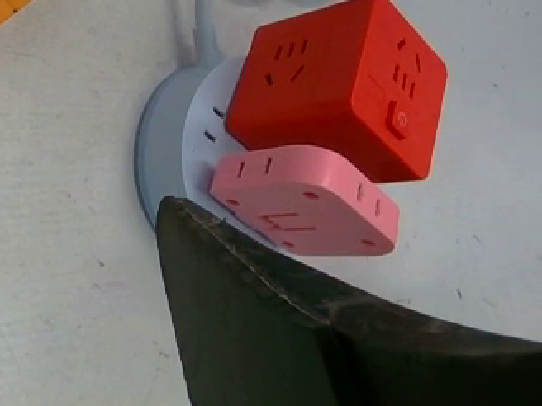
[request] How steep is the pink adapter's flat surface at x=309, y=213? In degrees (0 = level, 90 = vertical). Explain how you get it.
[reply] Normal (right, down, forward): (-0.21, 0.88, -0.42)
Up: (0.79, -0.01, -0.61)
Result: 85 deg
